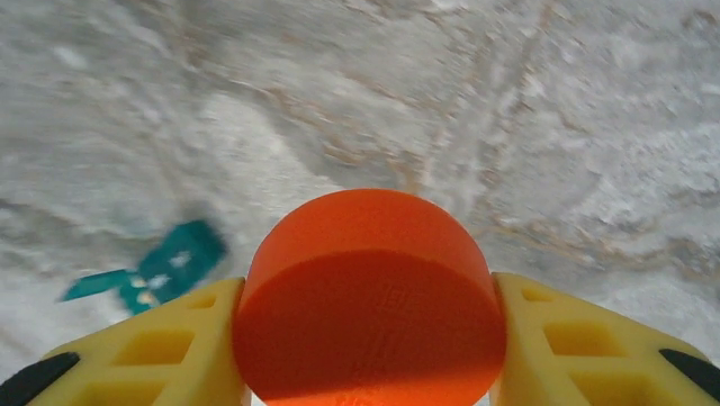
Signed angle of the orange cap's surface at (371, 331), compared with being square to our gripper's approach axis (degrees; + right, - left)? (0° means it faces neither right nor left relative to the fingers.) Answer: 1
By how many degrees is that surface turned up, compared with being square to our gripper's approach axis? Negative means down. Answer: 7
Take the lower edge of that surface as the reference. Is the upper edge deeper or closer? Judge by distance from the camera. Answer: Closer
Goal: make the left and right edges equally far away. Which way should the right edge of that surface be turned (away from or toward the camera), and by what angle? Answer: Turn it toward the camera by 3 degrees
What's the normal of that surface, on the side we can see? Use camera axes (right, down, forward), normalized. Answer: [0.02, 0.45, -0.89]
